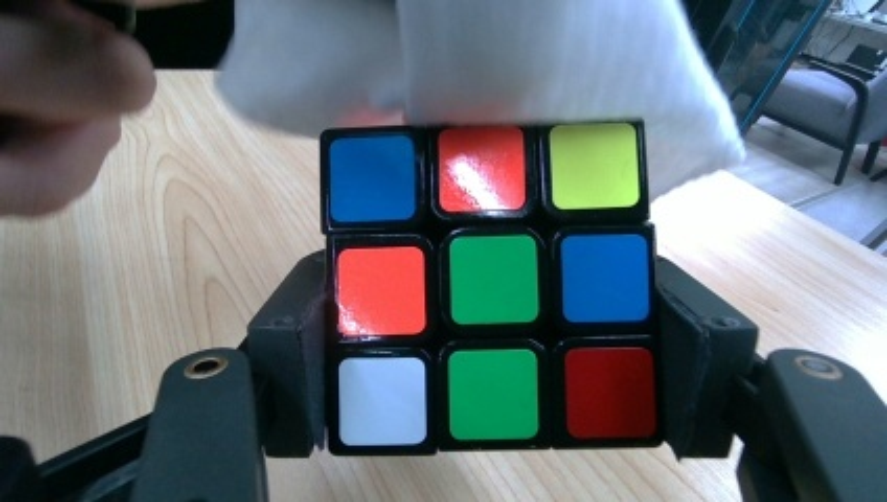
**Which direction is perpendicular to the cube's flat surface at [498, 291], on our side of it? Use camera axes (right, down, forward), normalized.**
[-0.03, -0.04, -1.00]

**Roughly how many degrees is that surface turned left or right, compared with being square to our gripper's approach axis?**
2° left.

